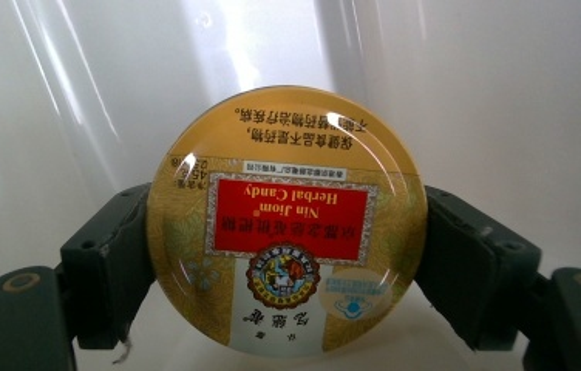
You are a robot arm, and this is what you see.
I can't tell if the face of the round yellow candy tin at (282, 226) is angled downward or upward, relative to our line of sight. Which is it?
downward
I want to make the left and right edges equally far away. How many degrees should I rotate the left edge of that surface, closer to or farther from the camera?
turn it 5° farther from the camera
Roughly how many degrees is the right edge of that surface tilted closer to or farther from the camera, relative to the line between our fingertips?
0°
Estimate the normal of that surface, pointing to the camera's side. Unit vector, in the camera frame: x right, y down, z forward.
x=0.11, y=0.17, z=-0.98
